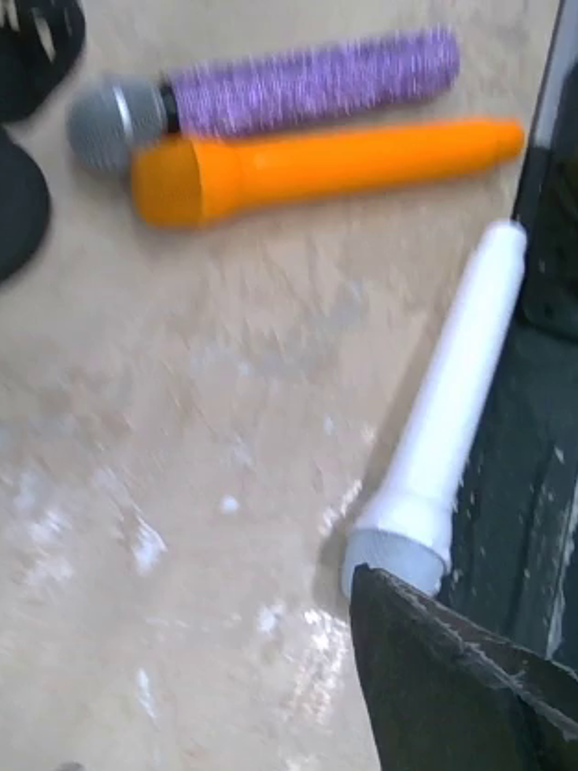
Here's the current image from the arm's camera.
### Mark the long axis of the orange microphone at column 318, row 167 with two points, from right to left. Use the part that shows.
column 523, row 138 and column 132, row 194

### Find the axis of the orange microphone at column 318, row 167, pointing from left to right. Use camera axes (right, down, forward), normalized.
(0.89, -0.20, 0.42)

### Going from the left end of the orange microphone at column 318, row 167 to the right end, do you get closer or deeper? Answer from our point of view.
Deeper.

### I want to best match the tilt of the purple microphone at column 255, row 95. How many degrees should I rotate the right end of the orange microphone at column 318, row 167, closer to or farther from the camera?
0 degrees.

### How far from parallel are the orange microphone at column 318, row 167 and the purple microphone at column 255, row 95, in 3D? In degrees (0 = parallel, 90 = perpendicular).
3 degrees.

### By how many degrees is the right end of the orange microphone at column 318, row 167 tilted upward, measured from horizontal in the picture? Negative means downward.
8

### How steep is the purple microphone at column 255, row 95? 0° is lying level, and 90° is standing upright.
5 degrees.

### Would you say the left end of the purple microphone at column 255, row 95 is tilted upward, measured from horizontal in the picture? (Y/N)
N

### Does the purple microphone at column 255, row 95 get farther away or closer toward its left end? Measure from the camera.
Closer.

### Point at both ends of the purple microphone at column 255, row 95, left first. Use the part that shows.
column 67, row 129 and column 459, row 59

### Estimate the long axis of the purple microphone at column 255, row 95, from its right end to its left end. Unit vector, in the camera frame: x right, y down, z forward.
(-0.88, 0.25, -0.41)

